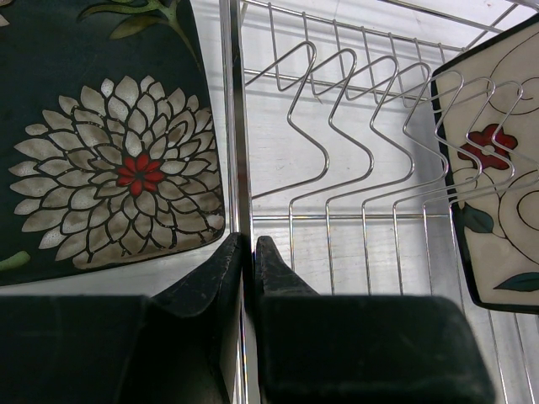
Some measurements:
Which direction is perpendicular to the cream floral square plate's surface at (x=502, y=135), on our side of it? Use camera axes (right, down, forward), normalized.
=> [-0.79, 0.01, -0.61]
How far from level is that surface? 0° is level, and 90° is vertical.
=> 77 deg
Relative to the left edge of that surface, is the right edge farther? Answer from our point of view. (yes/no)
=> no
